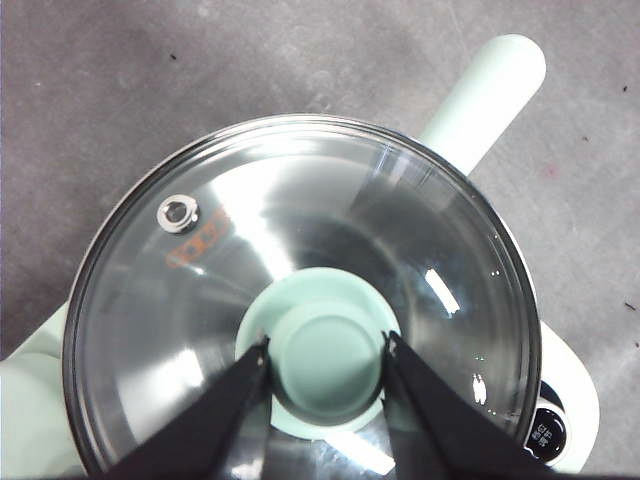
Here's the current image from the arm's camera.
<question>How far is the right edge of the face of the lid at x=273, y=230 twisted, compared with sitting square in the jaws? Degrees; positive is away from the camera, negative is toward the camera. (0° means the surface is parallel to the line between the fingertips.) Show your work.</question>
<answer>Normal (right, down, forward): (0.12, 0.00, -0.99)
Line between the fingertips: (1.00, -0.01, -0.02)
Result: 8</answer>
